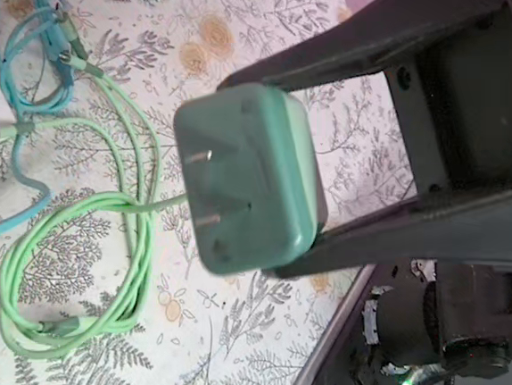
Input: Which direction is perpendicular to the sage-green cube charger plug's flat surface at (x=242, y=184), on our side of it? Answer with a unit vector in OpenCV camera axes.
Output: [-0.31, 0.09, -0.95]
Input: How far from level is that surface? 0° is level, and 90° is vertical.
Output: 67°
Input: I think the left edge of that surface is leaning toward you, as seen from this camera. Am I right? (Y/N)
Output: N
